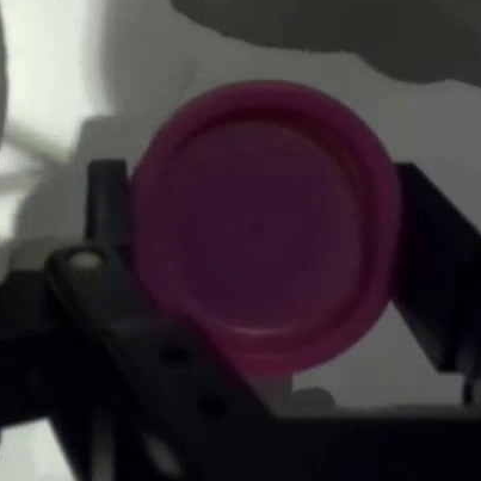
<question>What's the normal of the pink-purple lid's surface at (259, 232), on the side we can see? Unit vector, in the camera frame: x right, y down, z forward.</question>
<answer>(-0.02, -0.11, -0.99)</answer>
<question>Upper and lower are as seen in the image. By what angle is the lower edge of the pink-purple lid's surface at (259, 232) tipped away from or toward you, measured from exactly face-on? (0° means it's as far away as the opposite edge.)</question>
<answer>toward by 7 degrees</answer>
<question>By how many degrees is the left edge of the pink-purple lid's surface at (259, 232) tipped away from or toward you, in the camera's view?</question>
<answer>0 degrees</answer>
